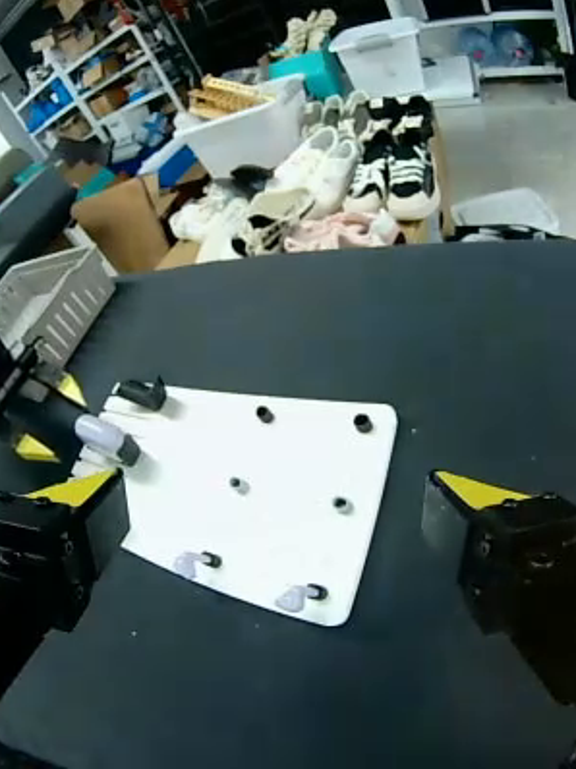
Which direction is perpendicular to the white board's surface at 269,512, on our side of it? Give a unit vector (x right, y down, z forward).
(-0.37, -0.53, -0.76)
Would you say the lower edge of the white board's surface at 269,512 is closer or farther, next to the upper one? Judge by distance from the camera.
Closer
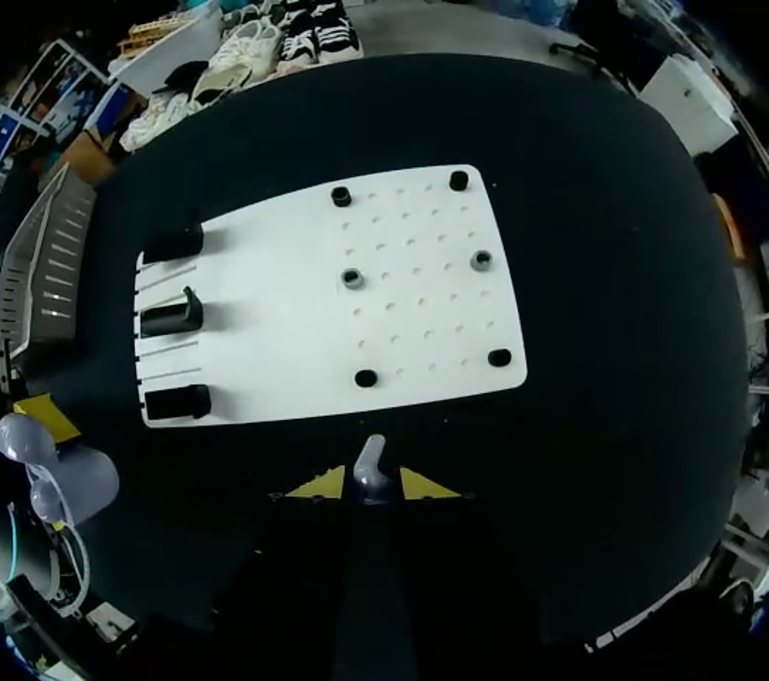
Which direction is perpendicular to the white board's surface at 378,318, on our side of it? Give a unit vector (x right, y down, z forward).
(-0.06, -0.07, -1.00)
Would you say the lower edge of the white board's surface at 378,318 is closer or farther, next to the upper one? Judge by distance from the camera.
Closer
